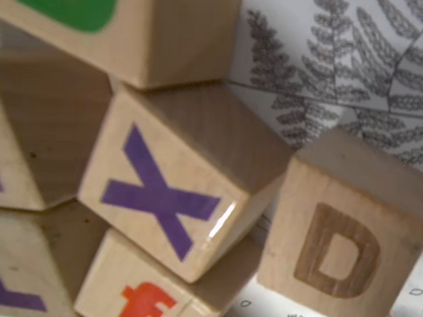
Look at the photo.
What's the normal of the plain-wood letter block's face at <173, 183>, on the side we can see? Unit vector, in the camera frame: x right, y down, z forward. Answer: (-0.52, 0.27, -0.81)
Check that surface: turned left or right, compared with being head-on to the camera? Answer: left
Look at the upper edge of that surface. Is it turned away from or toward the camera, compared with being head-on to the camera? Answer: toward the camera
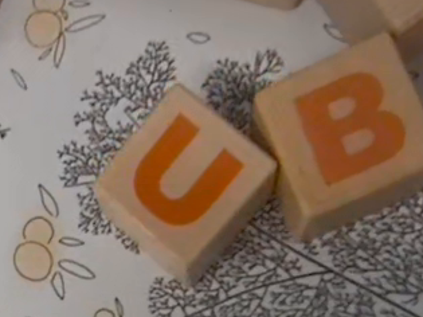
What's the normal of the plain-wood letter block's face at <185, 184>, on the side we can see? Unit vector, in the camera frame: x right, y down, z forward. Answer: (-0.01, -0.25, -0.97)
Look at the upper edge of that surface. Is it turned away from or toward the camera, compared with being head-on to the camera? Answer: away from the camera
